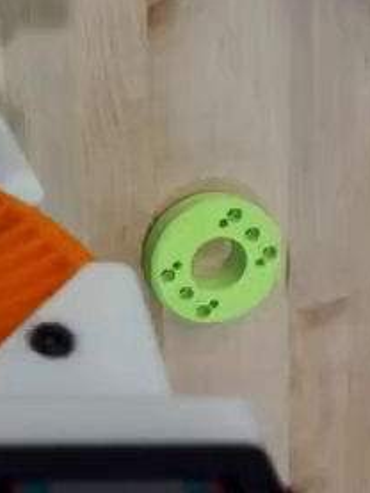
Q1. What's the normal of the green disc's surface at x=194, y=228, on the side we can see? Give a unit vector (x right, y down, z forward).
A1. [0.39, 0.36, -0.85]

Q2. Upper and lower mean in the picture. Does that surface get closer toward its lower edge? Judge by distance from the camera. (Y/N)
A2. N

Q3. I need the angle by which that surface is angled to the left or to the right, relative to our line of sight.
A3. 26° to the right

